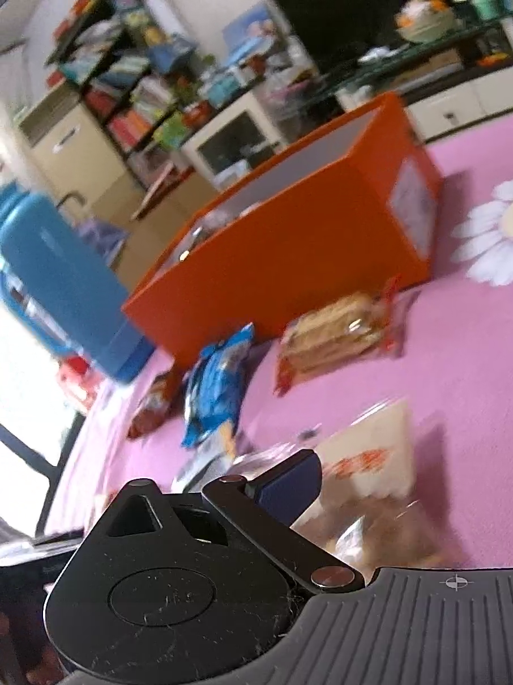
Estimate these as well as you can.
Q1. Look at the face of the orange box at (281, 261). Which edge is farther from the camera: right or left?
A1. The left edge

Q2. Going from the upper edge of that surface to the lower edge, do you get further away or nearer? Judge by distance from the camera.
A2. Further away

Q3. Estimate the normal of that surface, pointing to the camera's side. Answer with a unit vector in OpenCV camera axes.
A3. [-0.32, 0.73, -0.61]

